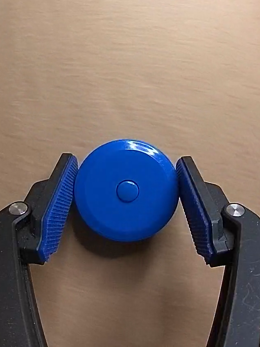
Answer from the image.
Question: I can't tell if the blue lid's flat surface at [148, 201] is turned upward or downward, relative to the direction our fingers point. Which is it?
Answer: up

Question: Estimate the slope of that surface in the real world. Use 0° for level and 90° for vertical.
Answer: 10 deg

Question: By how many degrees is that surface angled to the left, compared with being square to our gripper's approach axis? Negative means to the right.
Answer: -1

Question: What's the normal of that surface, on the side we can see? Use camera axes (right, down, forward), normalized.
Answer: (0.04, 0.05, -1.00)

